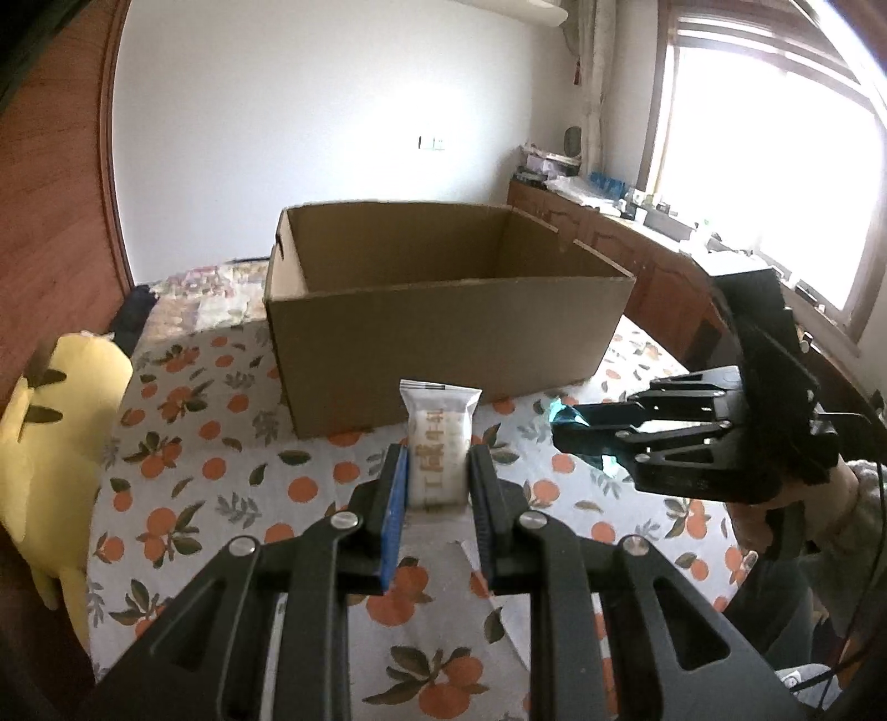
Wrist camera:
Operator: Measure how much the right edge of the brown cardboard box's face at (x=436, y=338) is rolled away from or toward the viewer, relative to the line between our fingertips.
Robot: away from the viewer by 21°
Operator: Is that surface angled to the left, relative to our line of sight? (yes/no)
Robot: no
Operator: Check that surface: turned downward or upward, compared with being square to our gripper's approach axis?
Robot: downward
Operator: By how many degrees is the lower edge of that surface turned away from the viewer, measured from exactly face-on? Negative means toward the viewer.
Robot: 39
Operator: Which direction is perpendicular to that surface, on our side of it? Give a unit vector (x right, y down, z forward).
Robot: x=0.37, y=0.63, z=-0.68
